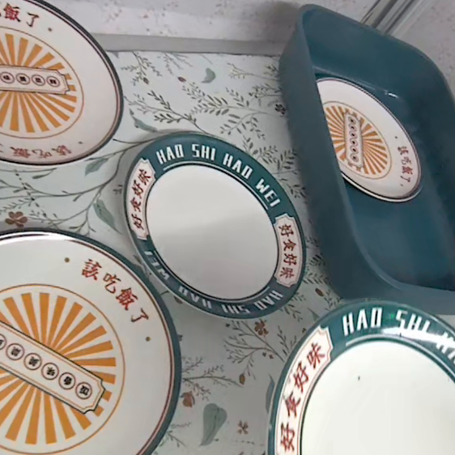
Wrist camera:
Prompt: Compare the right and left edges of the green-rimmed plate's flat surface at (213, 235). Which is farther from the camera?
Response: The right edge.

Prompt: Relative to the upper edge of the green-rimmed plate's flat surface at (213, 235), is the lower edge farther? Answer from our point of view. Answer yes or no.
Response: No.

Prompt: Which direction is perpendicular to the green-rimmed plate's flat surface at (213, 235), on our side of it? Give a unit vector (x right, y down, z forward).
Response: (0.45, -0.51, -0.73)

